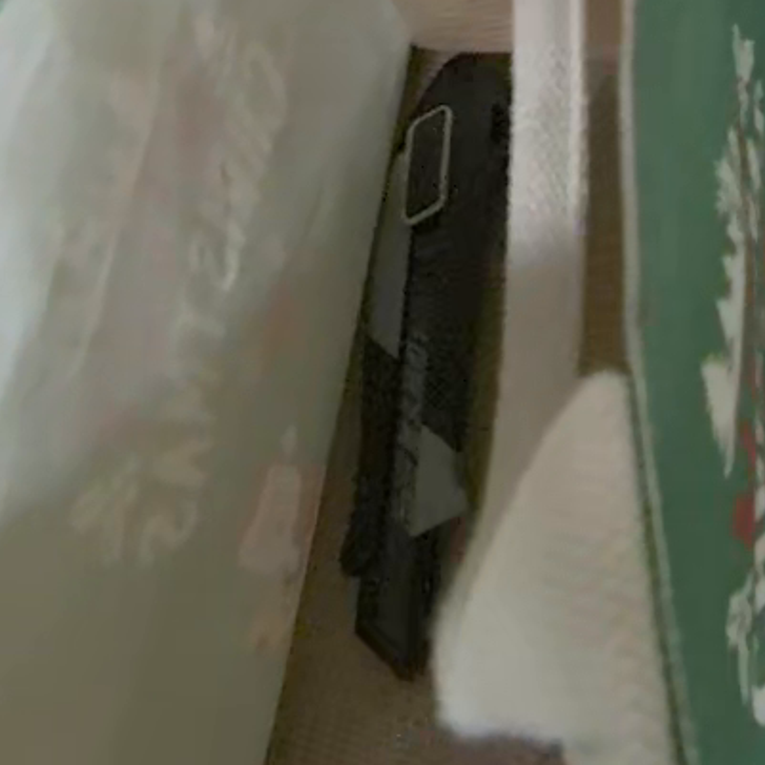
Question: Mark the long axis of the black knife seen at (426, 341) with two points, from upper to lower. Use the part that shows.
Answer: (458, 51) and (390, 674)

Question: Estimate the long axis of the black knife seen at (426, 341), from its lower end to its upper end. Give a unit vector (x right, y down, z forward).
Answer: x=0.14, y=-0.99, z=0.09

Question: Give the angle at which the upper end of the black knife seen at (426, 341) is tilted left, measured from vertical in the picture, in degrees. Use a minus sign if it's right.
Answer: -6

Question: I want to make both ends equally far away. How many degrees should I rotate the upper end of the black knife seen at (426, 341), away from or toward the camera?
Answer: Turn it toward the camera by 7°.

